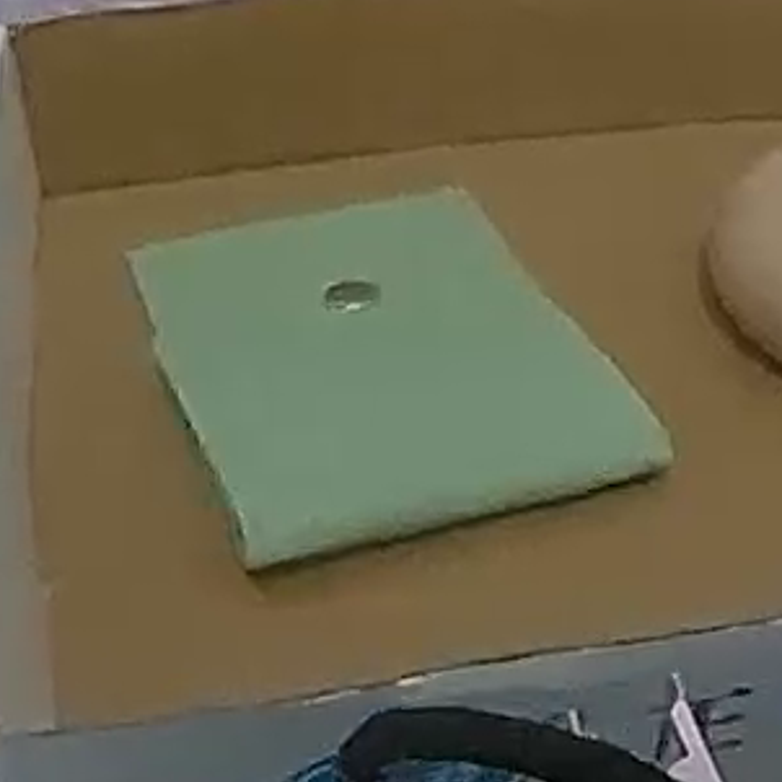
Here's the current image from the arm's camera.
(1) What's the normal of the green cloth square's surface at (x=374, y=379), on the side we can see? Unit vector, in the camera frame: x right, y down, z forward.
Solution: [-0.01, -0.81, -0.58]
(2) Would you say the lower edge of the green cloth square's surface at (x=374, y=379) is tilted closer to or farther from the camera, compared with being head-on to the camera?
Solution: Closer
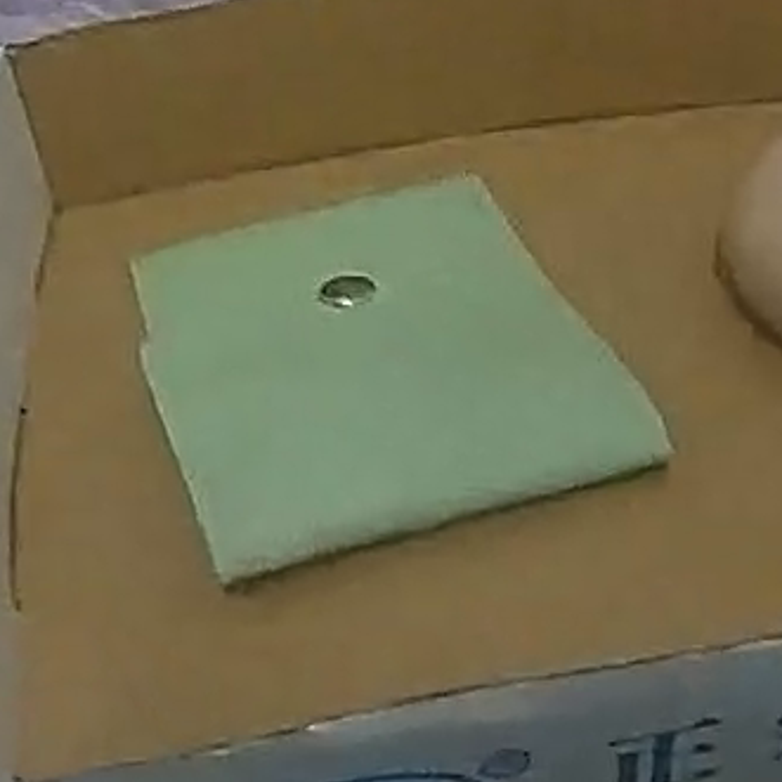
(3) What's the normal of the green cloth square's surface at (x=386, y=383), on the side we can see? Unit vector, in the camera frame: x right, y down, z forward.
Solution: [-0.08, -0.80, -0.59]
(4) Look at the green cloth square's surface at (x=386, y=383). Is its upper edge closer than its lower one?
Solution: No
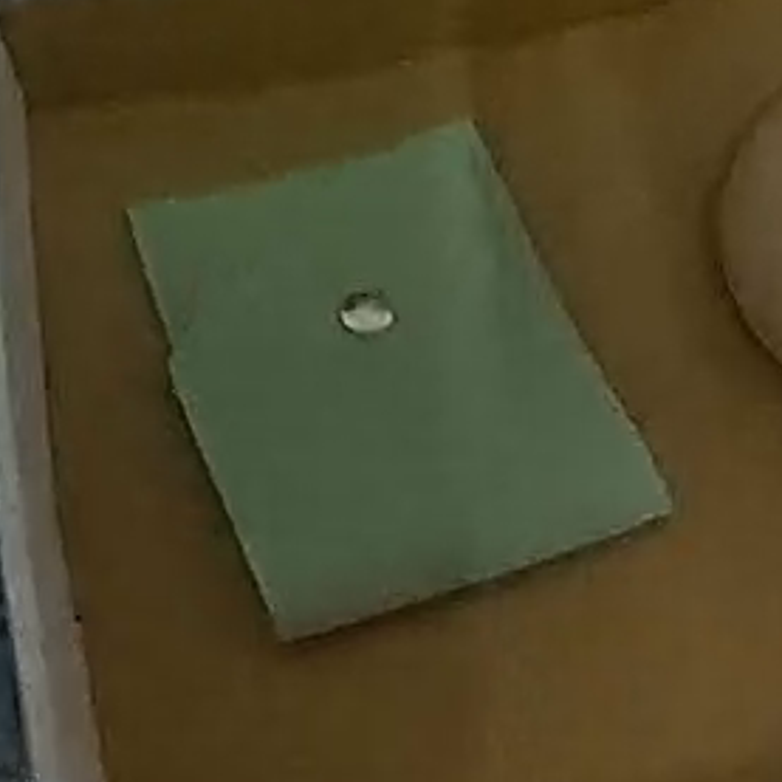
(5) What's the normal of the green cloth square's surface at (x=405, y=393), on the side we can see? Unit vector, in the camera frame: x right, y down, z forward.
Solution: [0.06, -0.39, -0.92]
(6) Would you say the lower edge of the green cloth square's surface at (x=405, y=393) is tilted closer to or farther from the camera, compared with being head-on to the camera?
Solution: Closer
